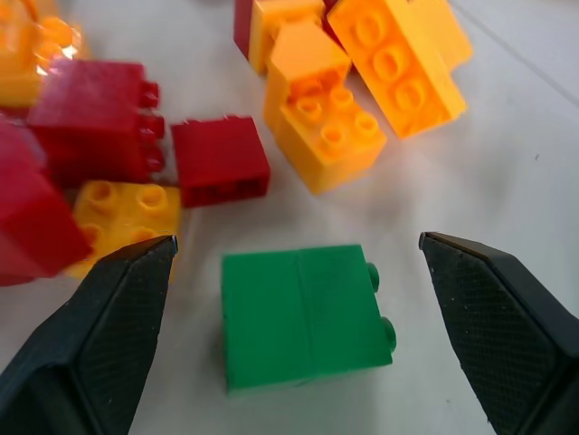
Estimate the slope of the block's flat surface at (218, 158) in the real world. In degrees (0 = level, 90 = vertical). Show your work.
Normal (right, down, forward): (0.19, -0.42, -0.89)
Up: (0.16, -0.47, -0.87)
Result: 3 deg
